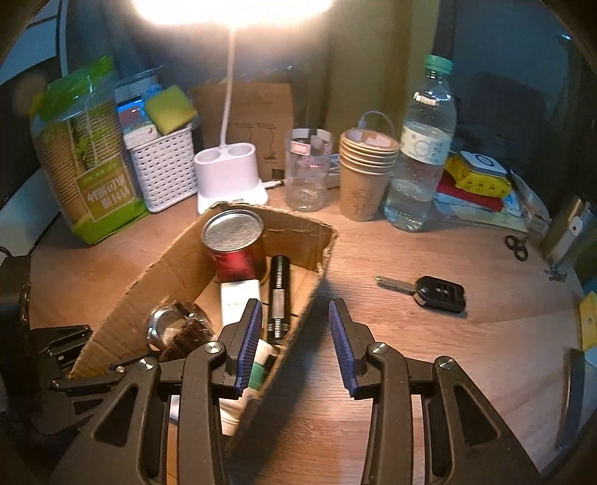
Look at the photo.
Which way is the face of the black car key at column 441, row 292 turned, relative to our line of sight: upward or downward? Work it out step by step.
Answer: Normal (right, down, forward): (0.00, -0.68, -0.74)
Result: upward
